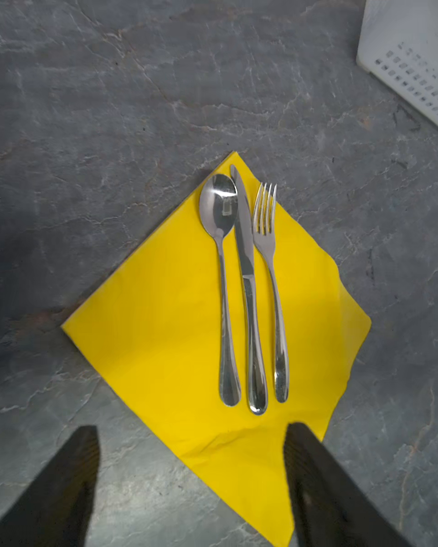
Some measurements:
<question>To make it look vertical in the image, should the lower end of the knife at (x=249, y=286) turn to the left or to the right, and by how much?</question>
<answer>turn it left by 5 degrees</answer>
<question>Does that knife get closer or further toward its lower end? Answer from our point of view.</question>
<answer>closer</answer>
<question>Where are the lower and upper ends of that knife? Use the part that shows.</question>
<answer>(x=259, y=415) and (x=239, y=164)</answer>
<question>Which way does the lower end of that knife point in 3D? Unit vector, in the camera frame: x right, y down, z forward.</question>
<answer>[0.07, 0.98, -0.17]</answer>
